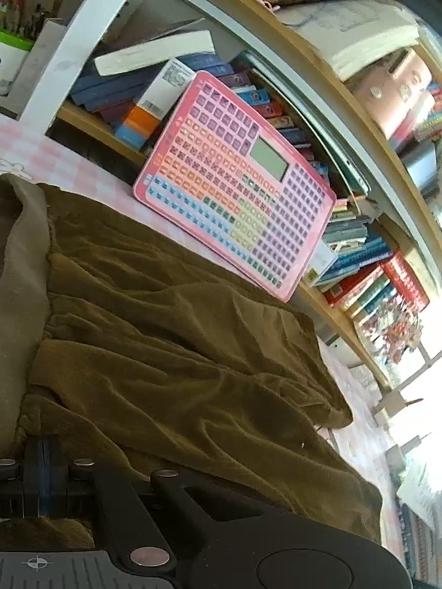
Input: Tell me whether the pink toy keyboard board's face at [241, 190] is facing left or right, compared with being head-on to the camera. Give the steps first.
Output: Normal (right, down, forward): x=0.51, y=0.27, z=-0.82
Result: right
